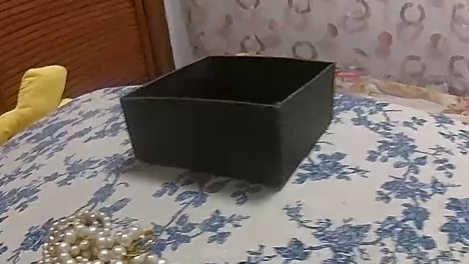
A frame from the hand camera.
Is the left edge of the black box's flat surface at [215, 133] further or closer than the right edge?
further
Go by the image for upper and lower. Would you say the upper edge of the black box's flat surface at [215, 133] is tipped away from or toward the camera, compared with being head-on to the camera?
toward
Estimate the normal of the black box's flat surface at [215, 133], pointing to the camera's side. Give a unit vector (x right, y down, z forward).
x=-0.48, y=0.43, z=-0.77
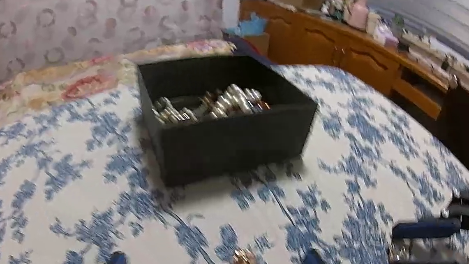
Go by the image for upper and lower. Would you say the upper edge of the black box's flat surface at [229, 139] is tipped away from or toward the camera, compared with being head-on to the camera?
toward
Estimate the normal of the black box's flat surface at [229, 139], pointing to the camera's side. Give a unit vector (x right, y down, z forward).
x=0.41, y=0.57, z=-0.71
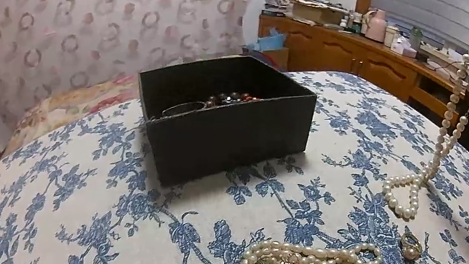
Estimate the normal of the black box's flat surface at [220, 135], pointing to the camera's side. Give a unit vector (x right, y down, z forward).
x=0.36, y=0.50, z=-0.78
